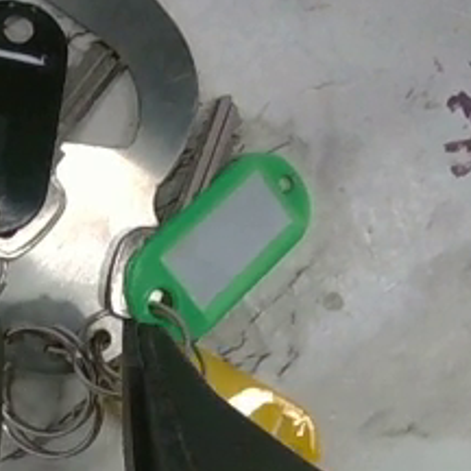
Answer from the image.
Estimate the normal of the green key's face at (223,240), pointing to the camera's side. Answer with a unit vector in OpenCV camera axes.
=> x=0.50, y=-0.12, z=-0.86
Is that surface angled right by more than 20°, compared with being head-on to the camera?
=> Yes
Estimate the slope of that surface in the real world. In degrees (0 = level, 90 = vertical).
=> 15°
